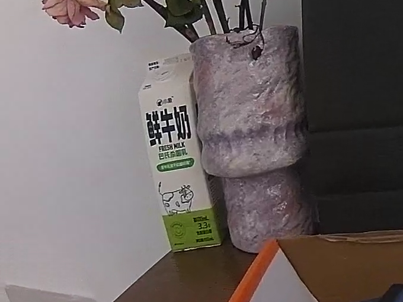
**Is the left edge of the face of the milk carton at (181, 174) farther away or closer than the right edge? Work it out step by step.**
Normal (right, down, forward): [-0.29, 0.18, -0.94]
Result: farther away

